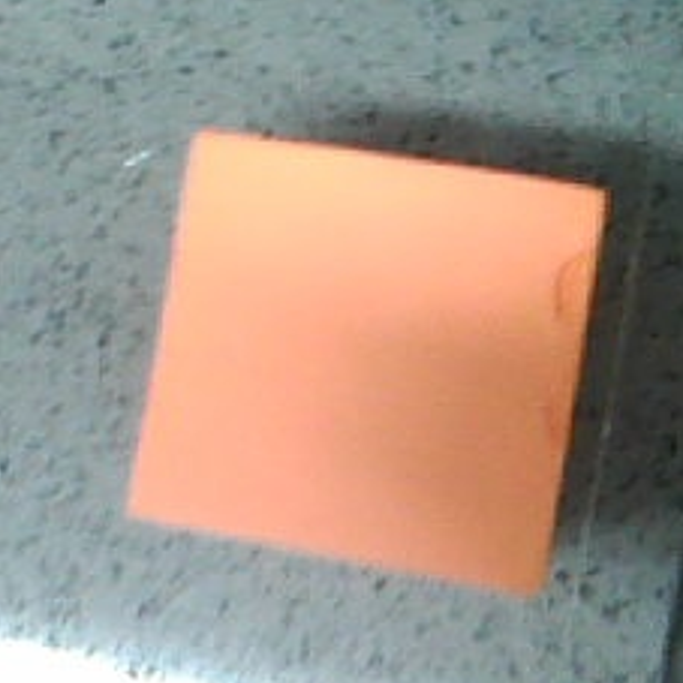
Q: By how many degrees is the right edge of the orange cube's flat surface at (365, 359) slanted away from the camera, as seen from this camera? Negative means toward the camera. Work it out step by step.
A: Normal (right, down, forward): [-0.09, -0.04, -1.00]
Result: -4
